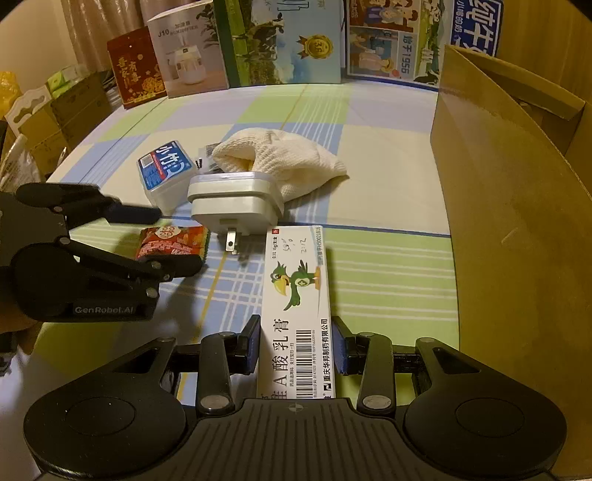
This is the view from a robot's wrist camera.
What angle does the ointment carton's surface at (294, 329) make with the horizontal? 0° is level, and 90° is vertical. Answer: 1°.
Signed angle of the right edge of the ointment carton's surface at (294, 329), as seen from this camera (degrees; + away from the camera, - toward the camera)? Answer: -3
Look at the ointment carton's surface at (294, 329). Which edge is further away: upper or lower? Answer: Upper.
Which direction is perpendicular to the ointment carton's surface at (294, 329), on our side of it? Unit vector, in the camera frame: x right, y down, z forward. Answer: (-0.05, -0.63, -0.77)
